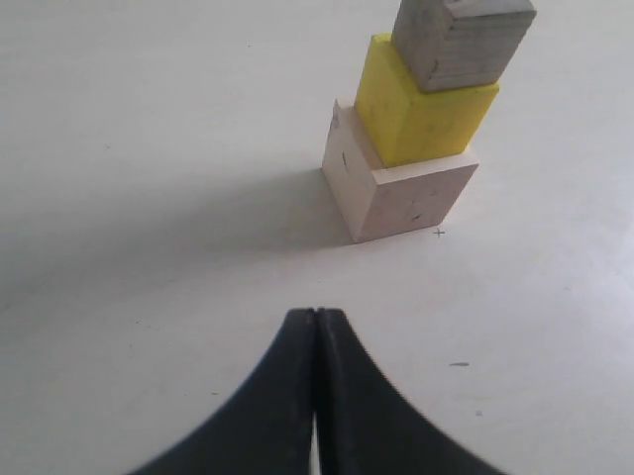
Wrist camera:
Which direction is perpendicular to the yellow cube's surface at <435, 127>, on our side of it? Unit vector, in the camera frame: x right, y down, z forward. [0.31, 0.83, -0.46]
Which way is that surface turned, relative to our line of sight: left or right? right
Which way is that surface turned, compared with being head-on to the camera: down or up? down
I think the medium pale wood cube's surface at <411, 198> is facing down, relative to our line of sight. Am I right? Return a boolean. true
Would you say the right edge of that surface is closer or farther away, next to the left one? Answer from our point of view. farther away
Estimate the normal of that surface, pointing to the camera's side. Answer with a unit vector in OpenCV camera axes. [0.33, 0.83, -0.46]
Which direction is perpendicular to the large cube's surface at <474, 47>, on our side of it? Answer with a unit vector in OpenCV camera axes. [0.30, 0.84, -0.45]
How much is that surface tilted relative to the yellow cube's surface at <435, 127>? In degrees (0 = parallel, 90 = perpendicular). 1°
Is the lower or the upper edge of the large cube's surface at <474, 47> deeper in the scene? lower
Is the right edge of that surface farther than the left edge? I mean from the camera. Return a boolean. true
